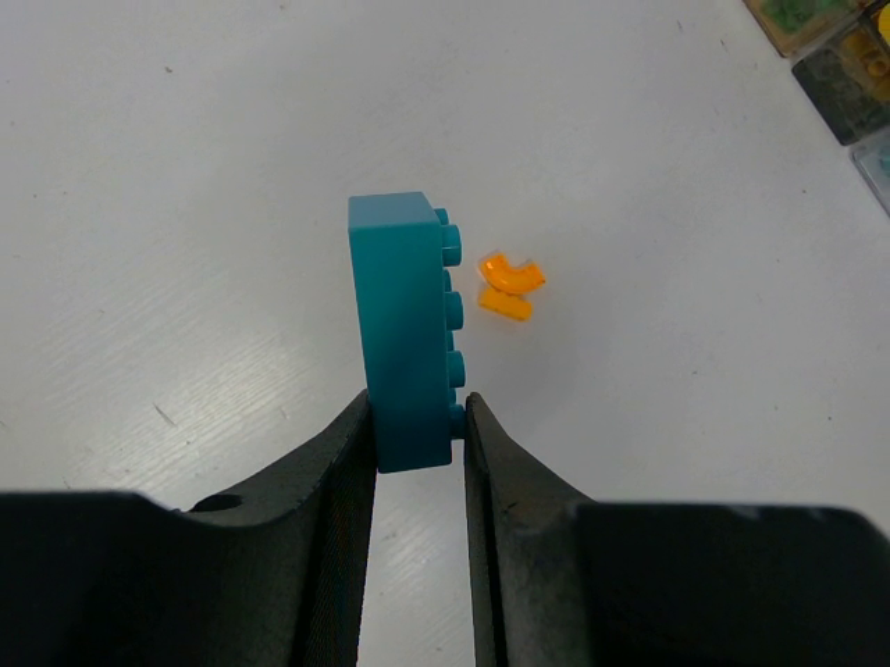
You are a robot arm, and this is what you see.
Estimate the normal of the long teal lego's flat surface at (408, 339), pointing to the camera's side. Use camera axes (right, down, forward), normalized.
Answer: x=0.16, y=0.41, z=-0.90
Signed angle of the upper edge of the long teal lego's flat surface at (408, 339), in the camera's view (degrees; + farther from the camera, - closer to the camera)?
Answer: -25
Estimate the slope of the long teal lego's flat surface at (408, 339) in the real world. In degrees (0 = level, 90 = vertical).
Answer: 28 degrees
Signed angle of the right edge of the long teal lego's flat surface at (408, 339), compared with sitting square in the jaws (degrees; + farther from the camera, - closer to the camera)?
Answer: 10
